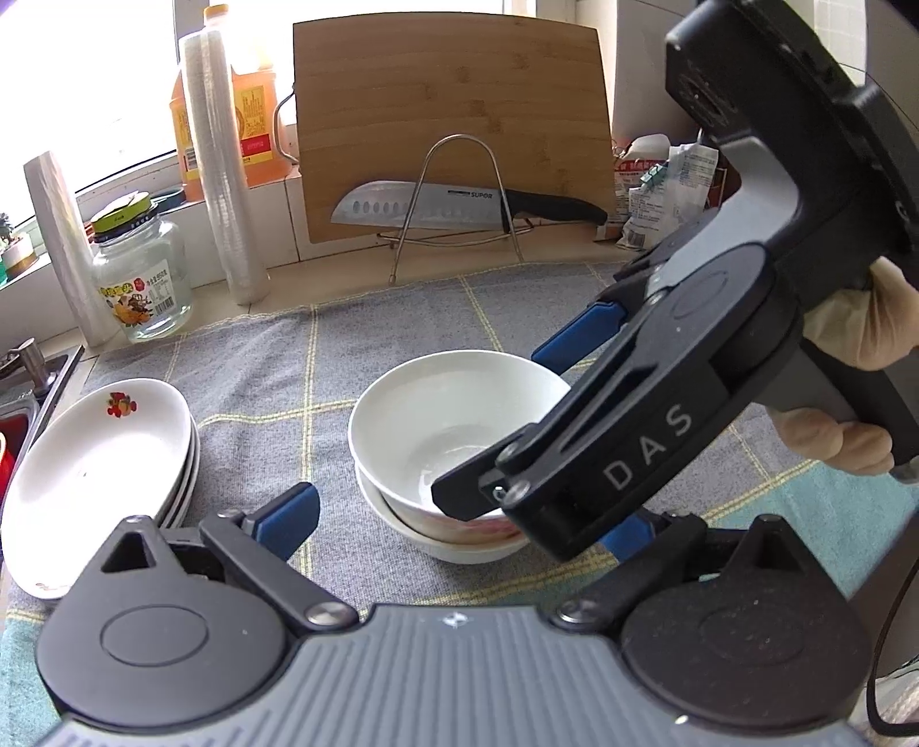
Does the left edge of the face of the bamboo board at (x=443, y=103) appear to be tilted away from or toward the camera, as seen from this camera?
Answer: Toward.
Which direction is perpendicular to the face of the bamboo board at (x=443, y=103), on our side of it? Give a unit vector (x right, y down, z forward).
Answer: (0.26, 0.33, -0.91)
